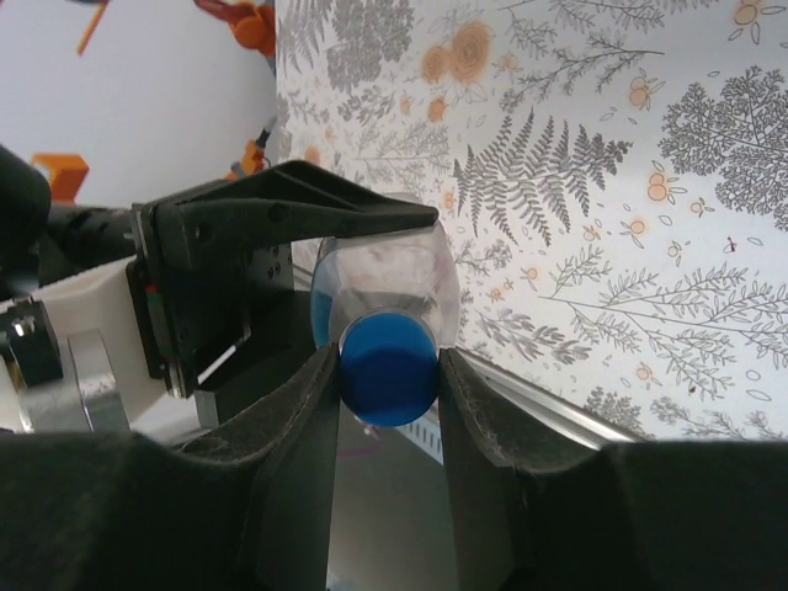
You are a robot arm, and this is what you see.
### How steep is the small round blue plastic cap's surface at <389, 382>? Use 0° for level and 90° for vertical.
53°

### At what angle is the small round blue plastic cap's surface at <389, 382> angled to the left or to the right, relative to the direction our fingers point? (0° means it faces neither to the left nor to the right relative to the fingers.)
1° to the right

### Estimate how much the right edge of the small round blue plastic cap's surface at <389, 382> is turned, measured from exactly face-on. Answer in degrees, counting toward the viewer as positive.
0

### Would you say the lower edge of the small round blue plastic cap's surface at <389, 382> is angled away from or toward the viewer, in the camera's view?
away from the viewer

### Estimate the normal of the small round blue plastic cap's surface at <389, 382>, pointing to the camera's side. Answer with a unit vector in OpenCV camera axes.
(0.00, 0.30, -0.95)

